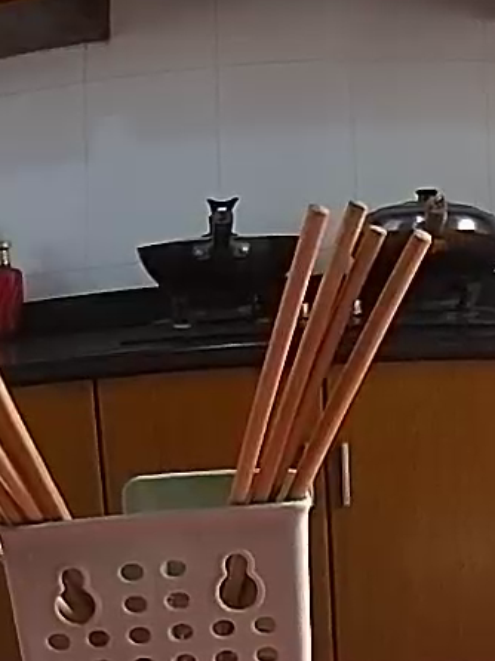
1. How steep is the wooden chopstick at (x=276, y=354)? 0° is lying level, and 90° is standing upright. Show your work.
Ends: upper (x=319, y=205); lower (x=237, y=504)
Axis, lower to upper (right, down, forward): (0.21, -0.87, -0.45)
Up: (-0.04, -1.00, -0.05)
Result: 61 degrees.
